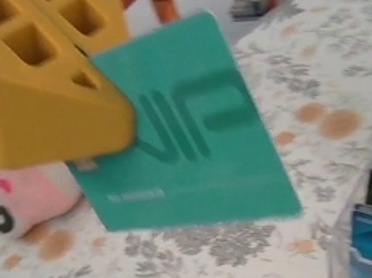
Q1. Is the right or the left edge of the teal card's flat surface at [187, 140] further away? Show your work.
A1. Normal (right, down, forward): [-0.54, 0.50, -0.68]
Result: left

